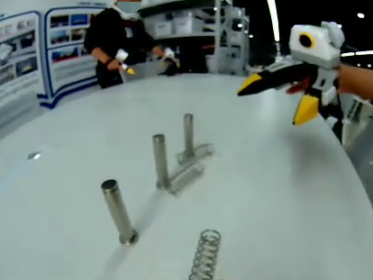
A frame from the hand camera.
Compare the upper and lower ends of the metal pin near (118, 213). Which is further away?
Lower.
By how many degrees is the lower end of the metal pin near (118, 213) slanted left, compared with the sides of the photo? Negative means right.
-20
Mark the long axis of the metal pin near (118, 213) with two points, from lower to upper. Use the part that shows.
(131, 245) and (107, 180)
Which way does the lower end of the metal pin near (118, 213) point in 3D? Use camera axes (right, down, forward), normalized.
x=0.02, y=0.92, z=0.40
